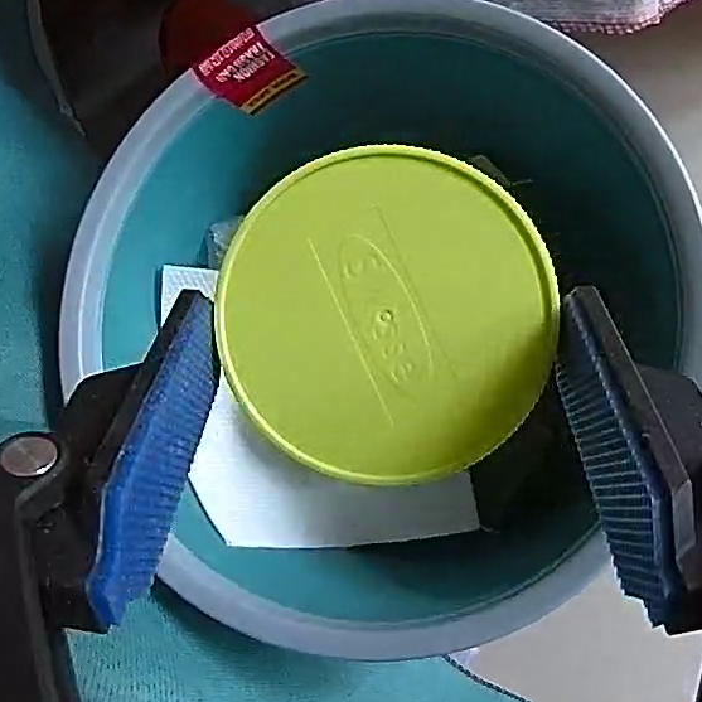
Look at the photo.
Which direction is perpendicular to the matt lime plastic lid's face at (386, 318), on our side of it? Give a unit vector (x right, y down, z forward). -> x=-0.06, y=0.08, z=-0.99
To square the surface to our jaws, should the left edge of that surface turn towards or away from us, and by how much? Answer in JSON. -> {"turn": "towards", "degrees": 1}
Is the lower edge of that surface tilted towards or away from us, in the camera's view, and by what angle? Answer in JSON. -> {"direction": "away", "degrees": 2}
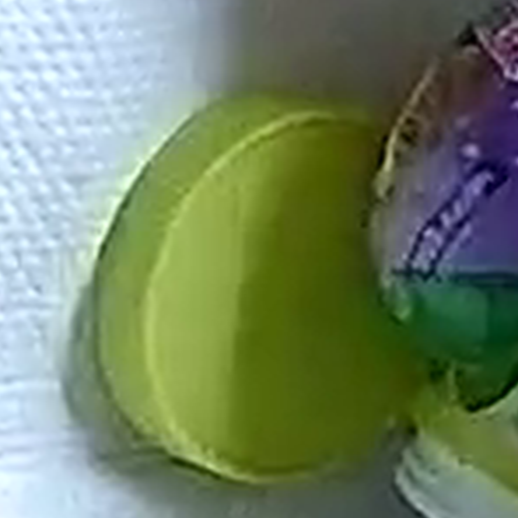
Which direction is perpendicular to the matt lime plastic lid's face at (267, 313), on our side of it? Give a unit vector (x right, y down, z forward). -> x=0.49, y=0.23, z=-0.84
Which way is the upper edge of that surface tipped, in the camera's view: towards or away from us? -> towards
